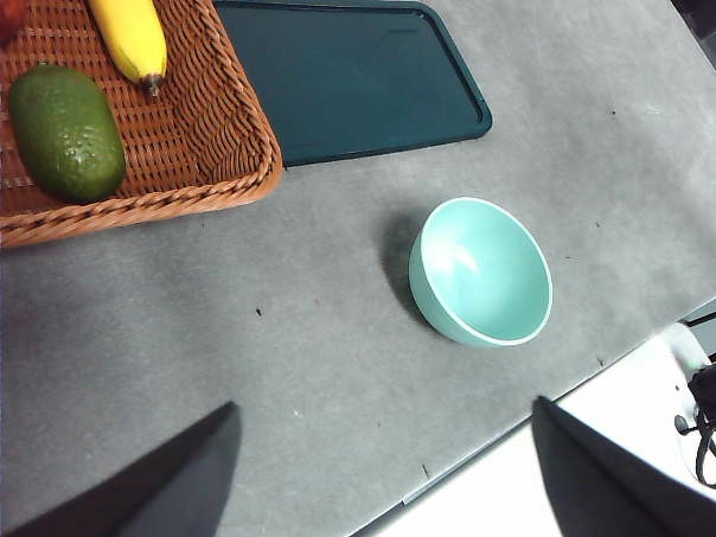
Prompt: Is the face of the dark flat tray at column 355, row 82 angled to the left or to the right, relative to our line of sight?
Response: Right

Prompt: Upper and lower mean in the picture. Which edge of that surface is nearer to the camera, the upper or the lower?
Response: Lower

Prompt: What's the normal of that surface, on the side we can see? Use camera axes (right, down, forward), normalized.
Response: (0.42, -0.40, -0.81)

